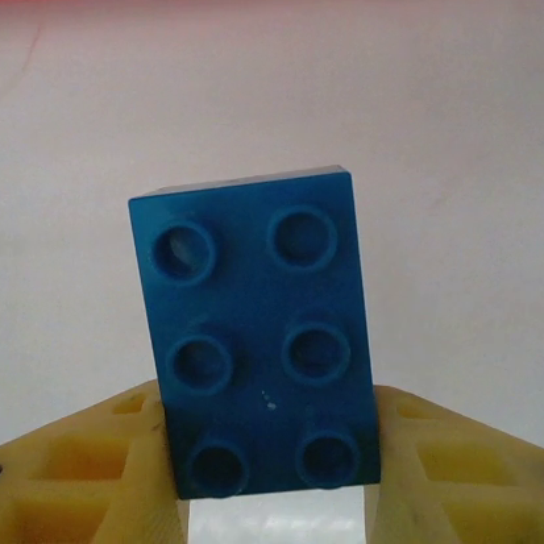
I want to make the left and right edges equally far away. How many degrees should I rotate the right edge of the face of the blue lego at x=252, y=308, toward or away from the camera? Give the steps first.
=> Normal (right, down, forward): x=-0.08, y=0.19, z=-0.98
Result: turn it away from the camera by 7 degrees
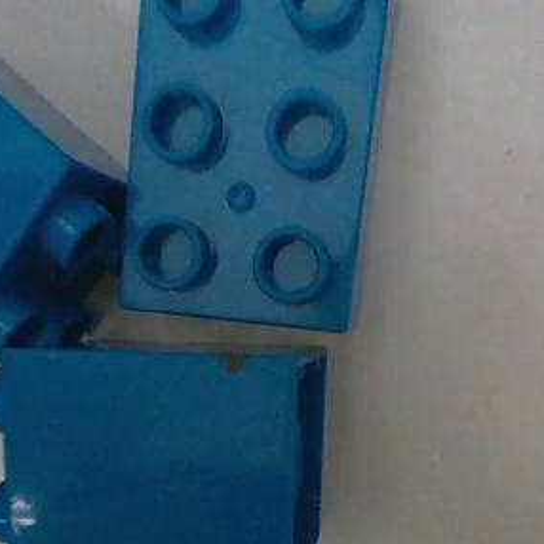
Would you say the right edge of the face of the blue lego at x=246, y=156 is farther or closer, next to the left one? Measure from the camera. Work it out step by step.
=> Normal (right, down, forward): x=-0.19, y=-0.08, z=-0.98
Result: closer
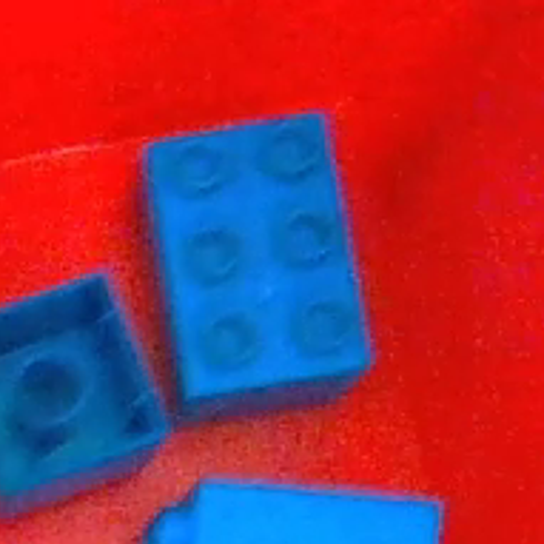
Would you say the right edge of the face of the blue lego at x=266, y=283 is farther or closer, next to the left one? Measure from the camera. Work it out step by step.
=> Normal (right, down, forward): x=0.19, y=-0.37, z=-0.91
Result: farther
